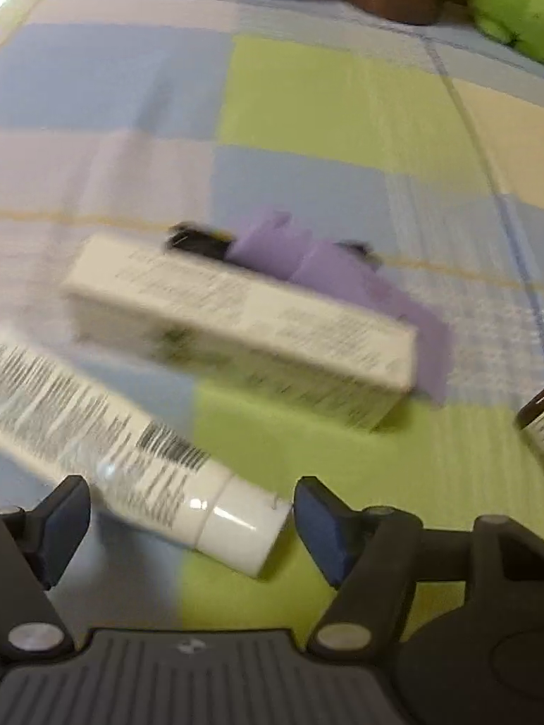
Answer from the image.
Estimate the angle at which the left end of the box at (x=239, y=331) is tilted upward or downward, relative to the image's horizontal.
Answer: 18 degrees upward.
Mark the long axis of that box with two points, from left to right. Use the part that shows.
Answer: (x=66, y=276) and (x=411, y=389)
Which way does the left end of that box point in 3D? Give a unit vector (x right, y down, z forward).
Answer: x=-0.95, y=-0.32, z=-0.04
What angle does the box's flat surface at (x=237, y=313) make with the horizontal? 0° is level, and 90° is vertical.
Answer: 2 degrees.
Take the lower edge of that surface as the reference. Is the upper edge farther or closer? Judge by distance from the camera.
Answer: Farther.
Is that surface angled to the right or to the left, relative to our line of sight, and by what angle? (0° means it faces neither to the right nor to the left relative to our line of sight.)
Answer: 8 degrees to the right.
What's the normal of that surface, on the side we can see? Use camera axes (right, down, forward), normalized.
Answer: x=0.17, y=-0.43, z=-0.88
